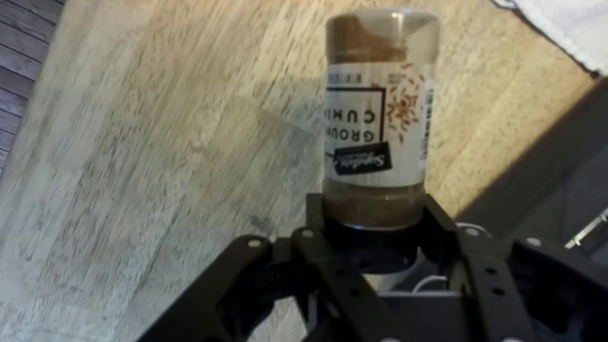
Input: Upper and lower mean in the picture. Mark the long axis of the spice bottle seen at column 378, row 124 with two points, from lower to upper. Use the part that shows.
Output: column 371, row 229 and column 385, row 9
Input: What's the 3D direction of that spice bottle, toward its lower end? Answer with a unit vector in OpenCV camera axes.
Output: [-0.02, 0.97, 0.23]
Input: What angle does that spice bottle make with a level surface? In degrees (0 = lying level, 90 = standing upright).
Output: 8 degrees
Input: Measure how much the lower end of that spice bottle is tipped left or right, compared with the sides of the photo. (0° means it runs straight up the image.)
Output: 4 degrees left
